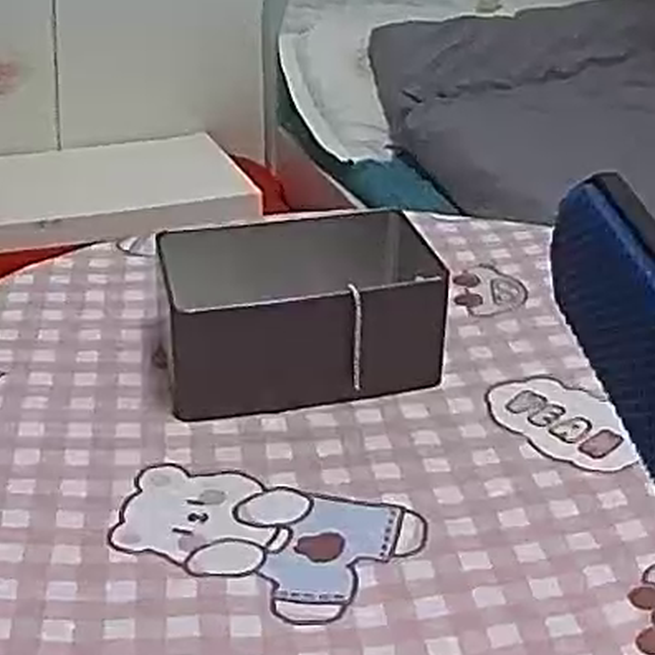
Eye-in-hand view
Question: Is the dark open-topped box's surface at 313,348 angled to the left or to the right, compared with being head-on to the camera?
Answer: right

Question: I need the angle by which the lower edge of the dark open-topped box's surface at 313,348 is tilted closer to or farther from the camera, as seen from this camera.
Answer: 32° farther

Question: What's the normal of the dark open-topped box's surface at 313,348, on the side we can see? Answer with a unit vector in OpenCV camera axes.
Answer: [0.25, 0.49, -0.83]

